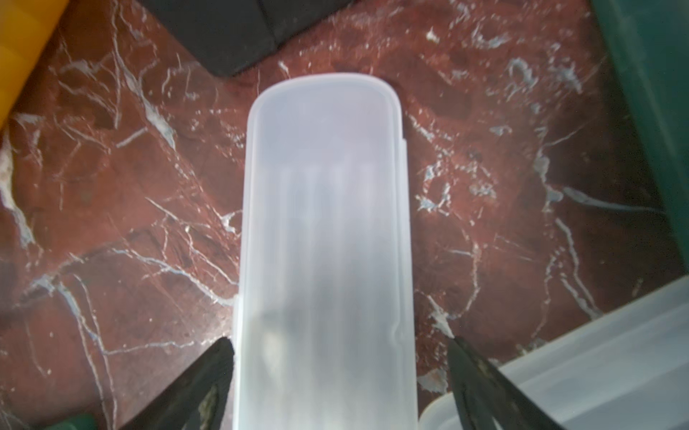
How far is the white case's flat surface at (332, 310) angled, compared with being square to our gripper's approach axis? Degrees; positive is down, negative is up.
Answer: -33
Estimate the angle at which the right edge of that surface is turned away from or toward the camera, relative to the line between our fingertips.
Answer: 7 degrees toward the camera
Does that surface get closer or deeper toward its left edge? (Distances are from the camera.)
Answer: Deeper
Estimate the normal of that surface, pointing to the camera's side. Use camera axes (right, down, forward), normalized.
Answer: (-0.11, -0.10, -0.99)
